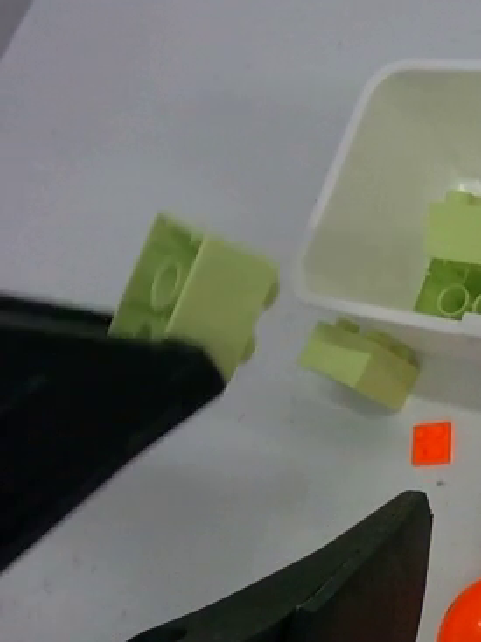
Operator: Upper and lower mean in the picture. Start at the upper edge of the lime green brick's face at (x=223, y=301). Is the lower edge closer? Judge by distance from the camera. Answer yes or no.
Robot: no
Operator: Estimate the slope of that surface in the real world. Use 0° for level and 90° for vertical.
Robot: 73°
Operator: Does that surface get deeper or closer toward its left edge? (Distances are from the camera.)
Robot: closer
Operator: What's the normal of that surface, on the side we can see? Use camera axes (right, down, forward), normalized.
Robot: x=0.26, y=0.30, z=-0.92
